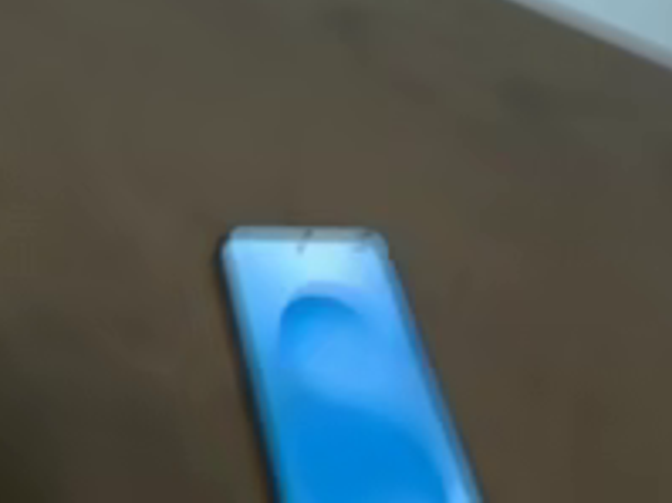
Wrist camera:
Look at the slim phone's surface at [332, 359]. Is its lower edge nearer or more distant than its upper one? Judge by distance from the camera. nearer
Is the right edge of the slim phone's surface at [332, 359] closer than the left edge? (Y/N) N
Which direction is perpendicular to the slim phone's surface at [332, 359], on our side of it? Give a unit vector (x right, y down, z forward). [0.37, -0.59, -0.71]
